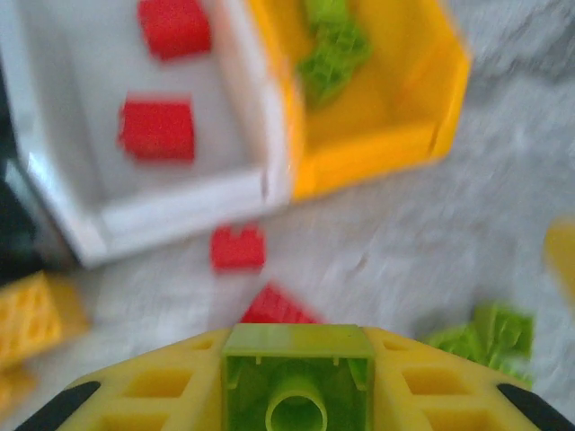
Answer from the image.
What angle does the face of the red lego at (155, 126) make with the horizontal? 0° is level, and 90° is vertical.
2 degrees.
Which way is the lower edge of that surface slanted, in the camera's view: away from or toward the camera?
Toward.
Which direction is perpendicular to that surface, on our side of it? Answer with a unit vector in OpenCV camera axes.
x=0.14, y=-0.22, z=-0.97
